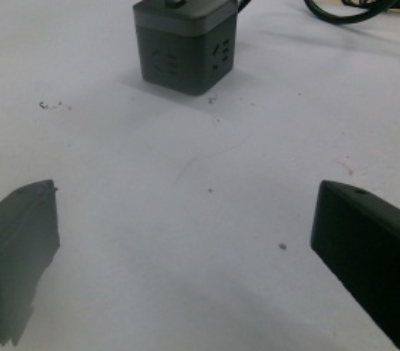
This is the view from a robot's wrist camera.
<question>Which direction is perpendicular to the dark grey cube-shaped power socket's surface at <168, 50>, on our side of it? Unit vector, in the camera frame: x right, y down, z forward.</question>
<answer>[-0.52, 0.61, -0.60]</answer>
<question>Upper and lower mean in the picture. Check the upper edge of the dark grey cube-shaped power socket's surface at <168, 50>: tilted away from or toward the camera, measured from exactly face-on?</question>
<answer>toward the camera</answer>
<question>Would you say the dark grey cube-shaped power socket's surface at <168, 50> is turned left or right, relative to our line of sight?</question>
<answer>left</answer>
